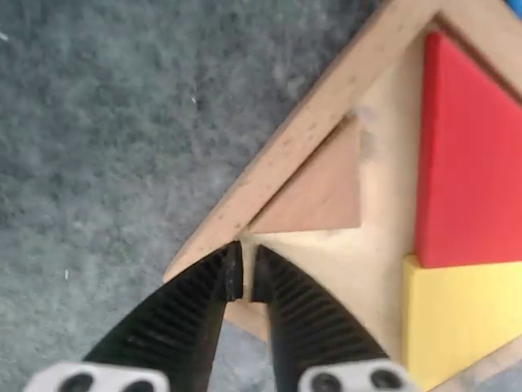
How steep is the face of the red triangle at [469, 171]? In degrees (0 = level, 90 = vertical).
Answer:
0 degrees
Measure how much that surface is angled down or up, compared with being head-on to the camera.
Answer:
27 degrees down
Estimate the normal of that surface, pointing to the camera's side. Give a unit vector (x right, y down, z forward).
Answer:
x=-0.08, y=0.48, z=-0.87
